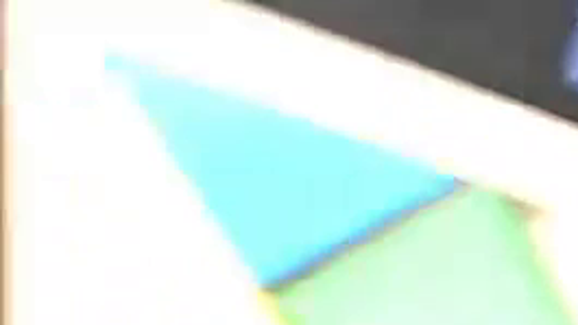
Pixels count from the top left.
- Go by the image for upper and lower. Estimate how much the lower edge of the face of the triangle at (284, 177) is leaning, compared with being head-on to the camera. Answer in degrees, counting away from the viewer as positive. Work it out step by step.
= Normal (right, down, forward): (-0.37, 0.10, -0.92)
Result: 7
